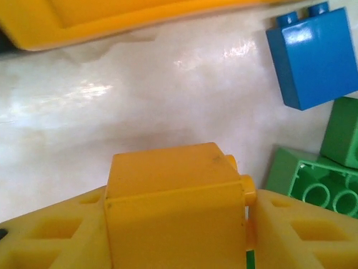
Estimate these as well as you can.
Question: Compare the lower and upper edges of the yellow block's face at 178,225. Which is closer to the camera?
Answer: The upper edge.

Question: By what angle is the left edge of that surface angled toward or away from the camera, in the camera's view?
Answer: 6 degrees toward the camera.

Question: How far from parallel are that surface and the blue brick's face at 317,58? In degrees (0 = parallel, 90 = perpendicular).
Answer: 3 degrees.

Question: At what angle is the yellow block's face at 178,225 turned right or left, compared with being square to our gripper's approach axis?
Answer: 7 degrees right.

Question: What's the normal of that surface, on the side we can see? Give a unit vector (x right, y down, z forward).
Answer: x=0.09, y=0.31, z=-0.95

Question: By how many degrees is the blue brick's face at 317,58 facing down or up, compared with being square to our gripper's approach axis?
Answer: 18 degrees up.

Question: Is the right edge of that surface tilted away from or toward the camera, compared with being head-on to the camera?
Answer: Away from the camera.

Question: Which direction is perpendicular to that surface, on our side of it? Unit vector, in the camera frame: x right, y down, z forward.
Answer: x=0.12, y=0.26, z=-0.96

